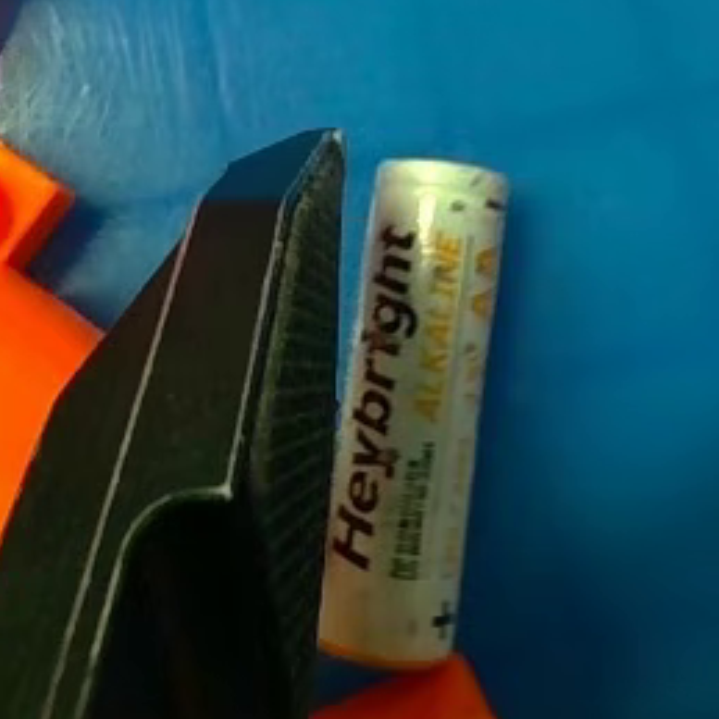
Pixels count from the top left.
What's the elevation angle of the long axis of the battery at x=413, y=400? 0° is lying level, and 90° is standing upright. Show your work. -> Ends: upper x=446, y=161; lower x=377, y=666
Axis, lower to upper (right, down, forward): [0.15, -0.99, -0.04]
Up: [0.09, 0.01, -1.00]
Result: 2°
